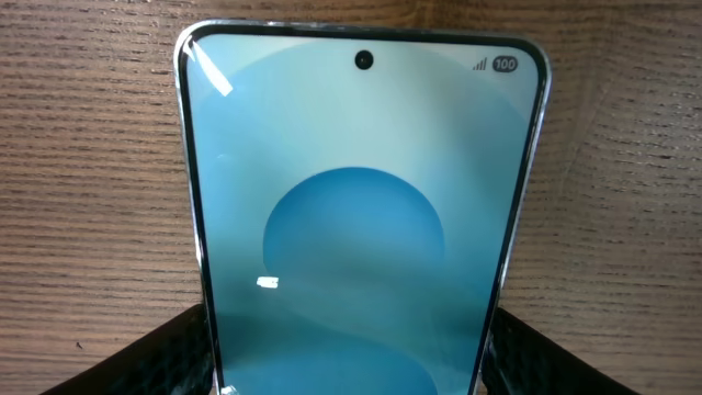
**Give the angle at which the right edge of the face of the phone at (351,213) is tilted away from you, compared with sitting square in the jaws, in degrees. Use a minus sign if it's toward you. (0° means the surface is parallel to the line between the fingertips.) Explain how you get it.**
Normal (right, down, forward): [0.02, 0.33, -0.94]
Line between the fingertips: [1.00, 0.01, 0.00]
Result: 1

